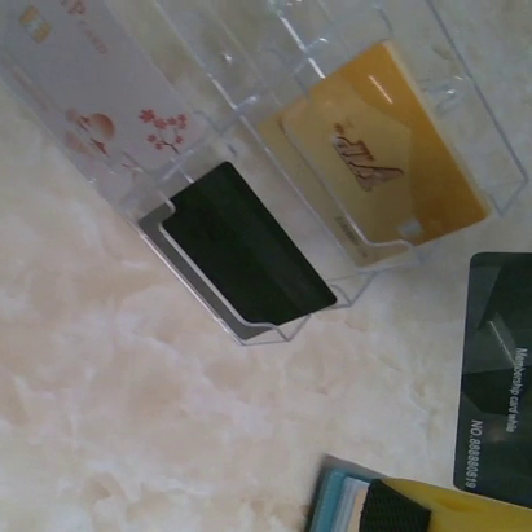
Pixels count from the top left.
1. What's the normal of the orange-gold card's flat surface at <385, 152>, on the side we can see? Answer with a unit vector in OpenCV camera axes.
[-0.17, 0.61, -0.77]
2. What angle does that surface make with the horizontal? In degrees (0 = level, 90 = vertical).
65 degrees
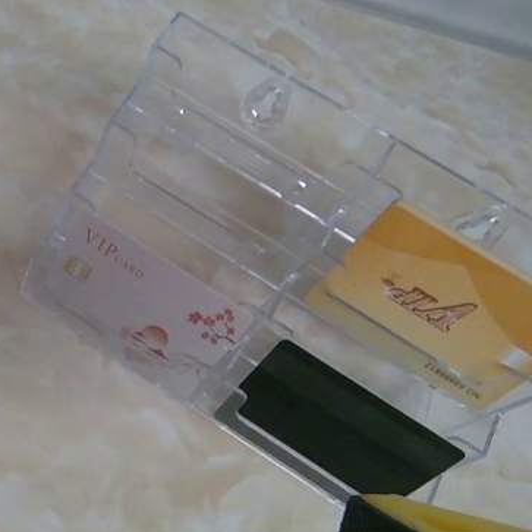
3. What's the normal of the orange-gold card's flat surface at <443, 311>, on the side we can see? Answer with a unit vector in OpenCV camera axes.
[-0.13, 0.44, -0.89]
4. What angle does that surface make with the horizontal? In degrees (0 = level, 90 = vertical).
64 degrees
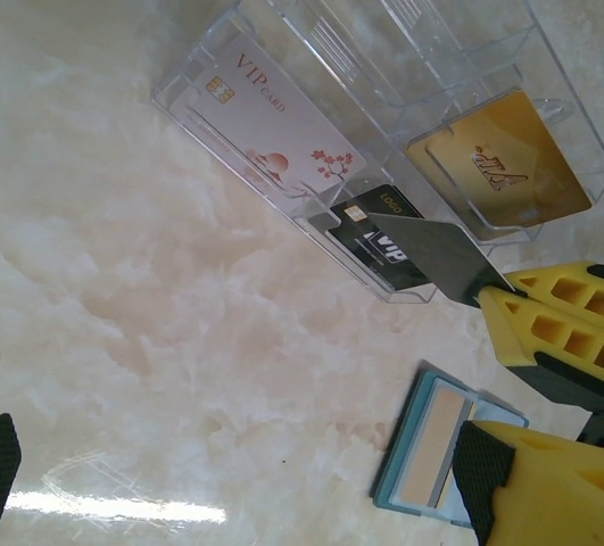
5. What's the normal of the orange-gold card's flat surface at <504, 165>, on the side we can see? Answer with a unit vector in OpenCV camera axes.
[-0.16, 0.80, -0.58]
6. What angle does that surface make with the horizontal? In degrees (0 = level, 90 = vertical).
63 degrees
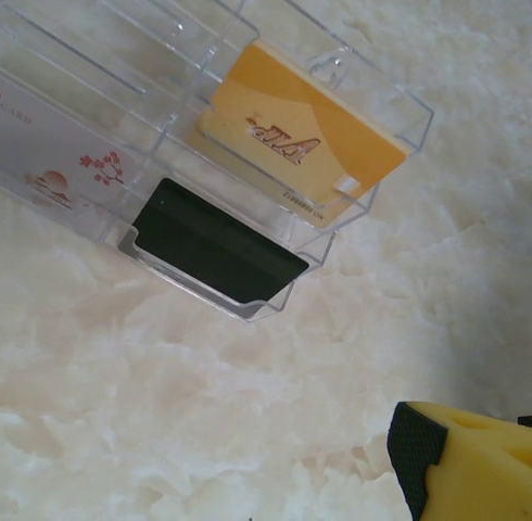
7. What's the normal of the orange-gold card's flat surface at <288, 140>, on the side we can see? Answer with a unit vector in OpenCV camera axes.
[-0.07, 0.70, -0.71]
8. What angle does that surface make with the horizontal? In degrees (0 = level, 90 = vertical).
65 degrees
